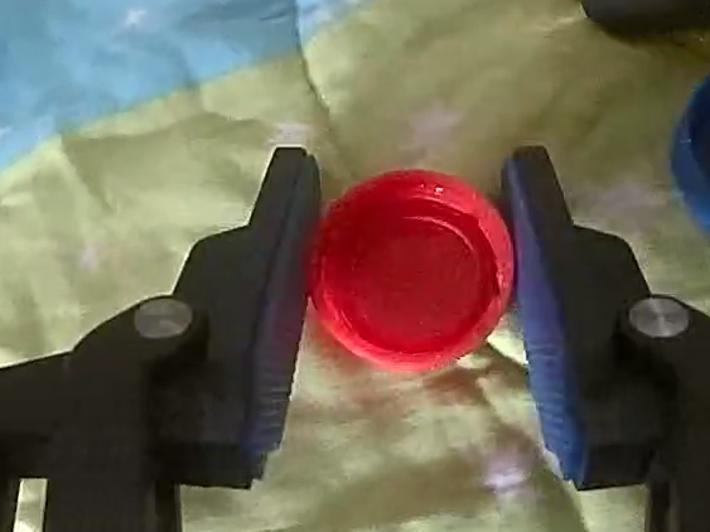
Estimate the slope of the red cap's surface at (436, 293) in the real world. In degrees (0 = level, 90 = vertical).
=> 18 degrees
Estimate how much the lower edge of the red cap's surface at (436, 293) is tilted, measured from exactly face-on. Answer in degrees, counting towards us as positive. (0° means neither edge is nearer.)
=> 0
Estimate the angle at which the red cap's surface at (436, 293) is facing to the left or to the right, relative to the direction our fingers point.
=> 4 degrees right
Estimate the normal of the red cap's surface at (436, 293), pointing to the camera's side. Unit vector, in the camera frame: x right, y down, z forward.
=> x=0.00, y=-0.03, z=-1.00
